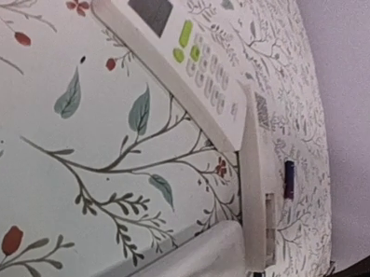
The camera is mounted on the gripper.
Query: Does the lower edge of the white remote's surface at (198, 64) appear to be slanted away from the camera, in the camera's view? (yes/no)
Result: no
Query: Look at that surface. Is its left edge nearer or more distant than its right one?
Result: nearer
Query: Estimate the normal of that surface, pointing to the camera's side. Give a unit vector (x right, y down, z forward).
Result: x=0.81, y=-0.15, z=-0.57
